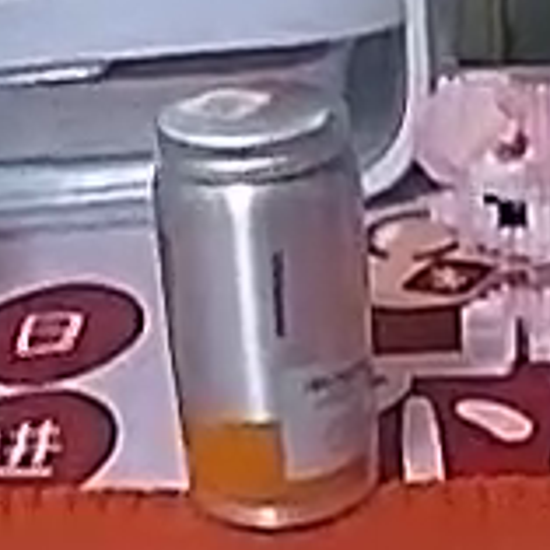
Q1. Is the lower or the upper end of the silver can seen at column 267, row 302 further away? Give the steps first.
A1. Ends: upper column 239, row 80; lower column 296, row 526
Axis, lower to upper (right, down, forward): x=-0.11, y=-0.92, z=-0.38
Result: The lower end

